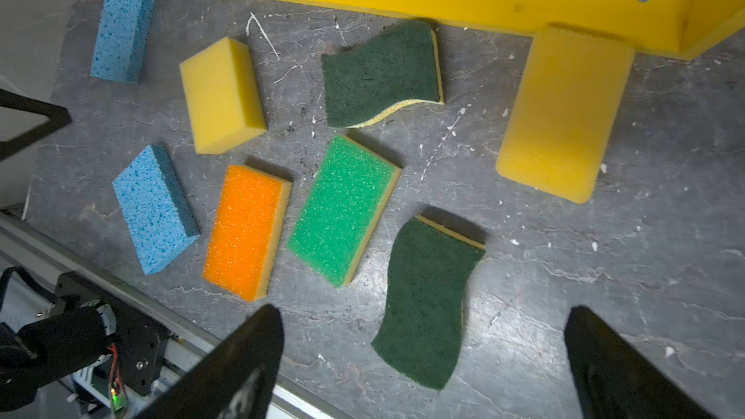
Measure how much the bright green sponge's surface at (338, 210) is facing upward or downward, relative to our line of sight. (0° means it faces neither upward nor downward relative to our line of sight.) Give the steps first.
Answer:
Normal (right, down, forward): [-0.43, 0.12, -0.90]
Result: 8° downward
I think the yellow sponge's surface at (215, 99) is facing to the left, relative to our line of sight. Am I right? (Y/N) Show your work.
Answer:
Normal (right, down, forward): [-0.44, 0.11, -0.89]
Result: Y
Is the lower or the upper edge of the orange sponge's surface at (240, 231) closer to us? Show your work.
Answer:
Normal (right, down, forward): [-0.43, 0.11, -0.90]
Result: the upper edge
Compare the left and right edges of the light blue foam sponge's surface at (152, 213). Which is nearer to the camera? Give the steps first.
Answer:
Normal (right, down, forward): [-0.45, 0.11, -0.89]
Result: the right edge
